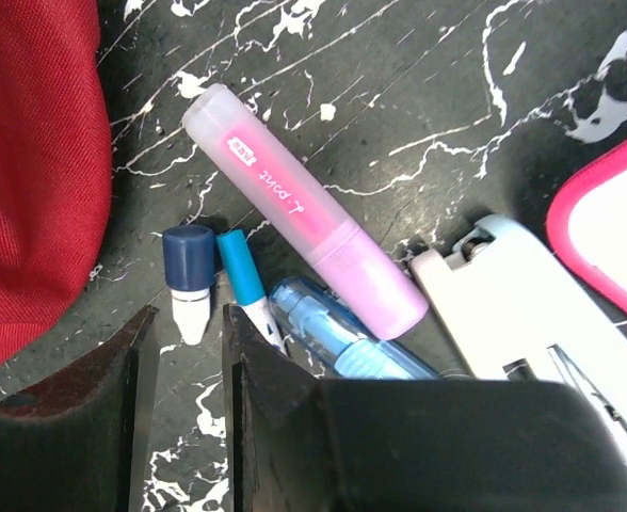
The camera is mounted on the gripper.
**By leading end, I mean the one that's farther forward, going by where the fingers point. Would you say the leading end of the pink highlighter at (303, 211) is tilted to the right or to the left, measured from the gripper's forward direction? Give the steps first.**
Ends: upper (197, 99); lower (410, 328)
Axis, lower to upper (right, down, forward): [-0.67, -0.74, -0.07]
Fingers: [-0.15, -0.76, 0.63]
Result: to the left

